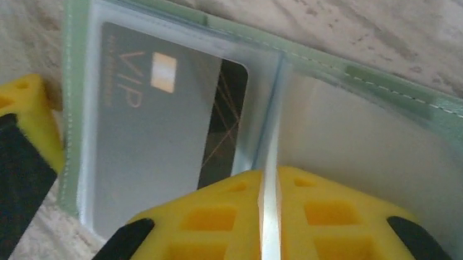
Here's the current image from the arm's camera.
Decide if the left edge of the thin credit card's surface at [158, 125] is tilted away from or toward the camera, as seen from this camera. Away
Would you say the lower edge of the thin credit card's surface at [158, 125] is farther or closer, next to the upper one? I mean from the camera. Farther
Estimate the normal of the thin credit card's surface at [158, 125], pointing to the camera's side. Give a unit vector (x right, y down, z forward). (-0.52, 0.32, -0.80)
